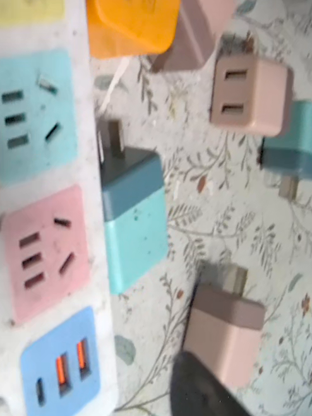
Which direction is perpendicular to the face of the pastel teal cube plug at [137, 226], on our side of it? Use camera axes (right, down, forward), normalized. [0.85, 0.16, -0.49]
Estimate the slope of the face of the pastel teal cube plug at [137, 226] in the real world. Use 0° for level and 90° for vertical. 3°
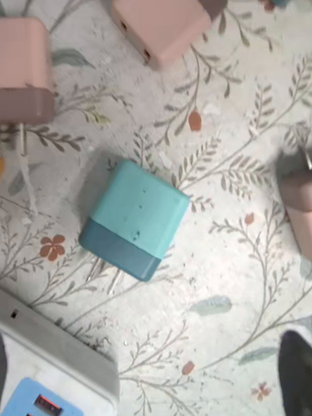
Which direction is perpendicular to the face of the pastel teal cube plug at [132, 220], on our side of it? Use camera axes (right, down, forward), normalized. [0.11, 0.14, -0.98]
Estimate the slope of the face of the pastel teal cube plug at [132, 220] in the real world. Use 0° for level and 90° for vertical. 2°
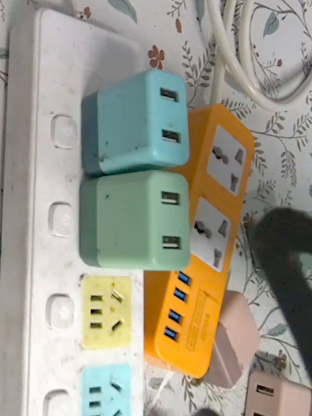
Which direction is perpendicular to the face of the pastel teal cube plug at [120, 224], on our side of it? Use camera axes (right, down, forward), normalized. [-0.61, -0.05, -0.79]
